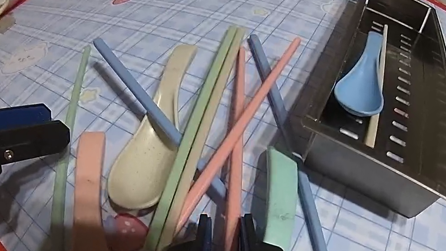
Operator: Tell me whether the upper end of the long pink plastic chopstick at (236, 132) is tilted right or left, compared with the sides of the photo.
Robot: Right.
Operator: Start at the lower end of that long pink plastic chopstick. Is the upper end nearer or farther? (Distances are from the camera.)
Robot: Farther.
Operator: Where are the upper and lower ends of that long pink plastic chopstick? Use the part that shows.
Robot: (298, 37) and (173, 228)
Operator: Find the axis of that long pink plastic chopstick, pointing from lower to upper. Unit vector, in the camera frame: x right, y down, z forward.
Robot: (0.46, -0.65, 0.61)
